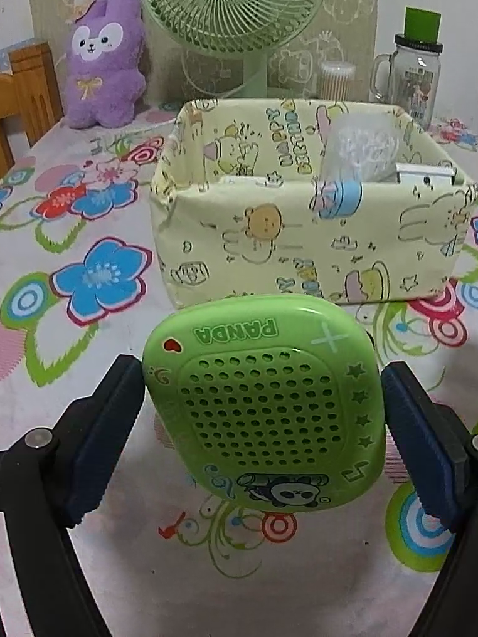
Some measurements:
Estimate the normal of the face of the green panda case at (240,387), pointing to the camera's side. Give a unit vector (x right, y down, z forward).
[-0.23, 0.42, -0.88]
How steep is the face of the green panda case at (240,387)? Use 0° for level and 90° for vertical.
66°.
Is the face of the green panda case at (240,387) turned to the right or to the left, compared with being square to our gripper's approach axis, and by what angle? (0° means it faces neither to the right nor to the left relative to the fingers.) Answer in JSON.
{"direction": "left", "degrees": 11}
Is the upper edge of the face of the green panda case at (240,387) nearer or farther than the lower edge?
Nearer.
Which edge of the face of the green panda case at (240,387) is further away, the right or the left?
Left.
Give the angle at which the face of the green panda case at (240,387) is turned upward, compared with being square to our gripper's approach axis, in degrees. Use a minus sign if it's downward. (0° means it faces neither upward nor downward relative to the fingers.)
-2
